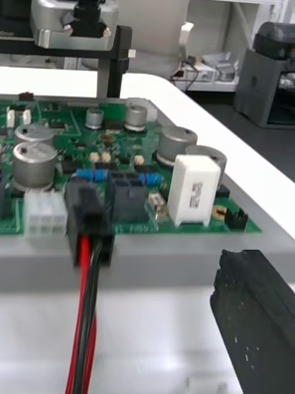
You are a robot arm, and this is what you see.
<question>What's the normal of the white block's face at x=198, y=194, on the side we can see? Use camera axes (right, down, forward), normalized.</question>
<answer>[0.25, 0.49, -0.83]</answer>
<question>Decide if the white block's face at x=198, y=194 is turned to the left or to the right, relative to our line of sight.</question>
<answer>Right</answer>
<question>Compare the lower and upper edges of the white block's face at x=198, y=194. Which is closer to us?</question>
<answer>The upper edge</answer>
